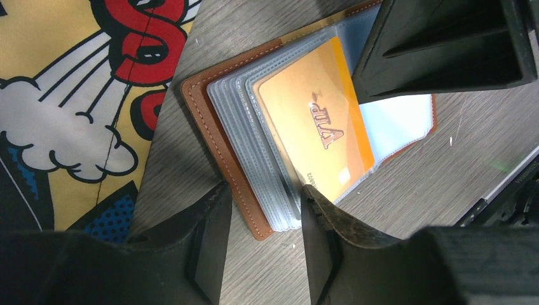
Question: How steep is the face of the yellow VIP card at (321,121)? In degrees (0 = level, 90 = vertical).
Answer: 9°

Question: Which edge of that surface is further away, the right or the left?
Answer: right

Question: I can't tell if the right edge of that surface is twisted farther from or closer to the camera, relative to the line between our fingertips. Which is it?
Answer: farther

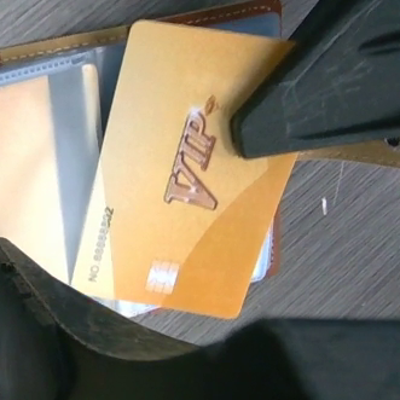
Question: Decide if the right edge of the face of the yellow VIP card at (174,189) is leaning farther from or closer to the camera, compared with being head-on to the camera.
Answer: farther

